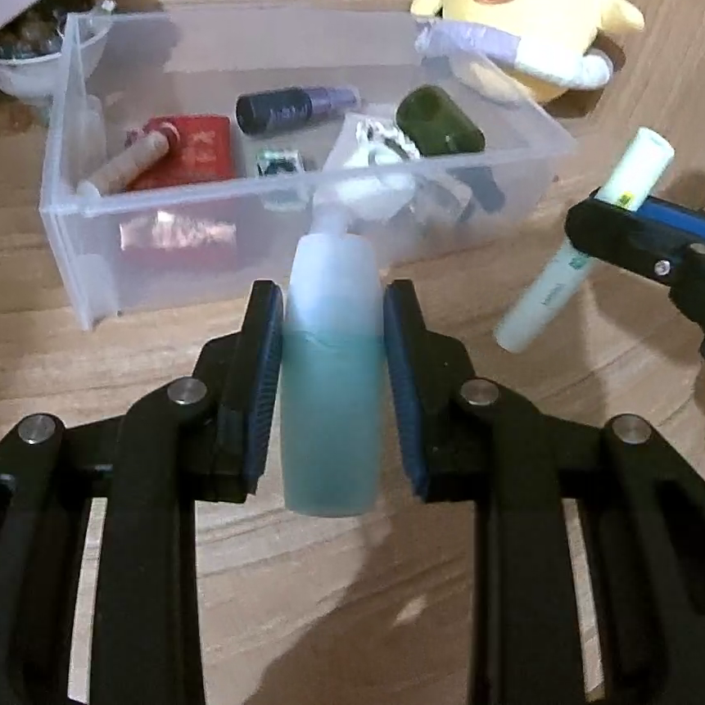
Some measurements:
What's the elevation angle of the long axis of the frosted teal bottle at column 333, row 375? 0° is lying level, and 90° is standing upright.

19°

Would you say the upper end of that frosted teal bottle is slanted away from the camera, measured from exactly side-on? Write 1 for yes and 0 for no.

1

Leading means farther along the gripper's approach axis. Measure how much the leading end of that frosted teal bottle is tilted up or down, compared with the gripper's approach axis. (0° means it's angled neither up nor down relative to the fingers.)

44° up

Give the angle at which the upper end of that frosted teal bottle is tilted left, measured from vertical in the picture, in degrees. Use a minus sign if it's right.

-2

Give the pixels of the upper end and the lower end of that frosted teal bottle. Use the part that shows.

column 338, row 231 and column 328, row 516

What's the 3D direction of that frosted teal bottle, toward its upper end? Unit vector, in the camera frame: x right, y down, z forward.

x=0.02, y=-0.98, z=0.18

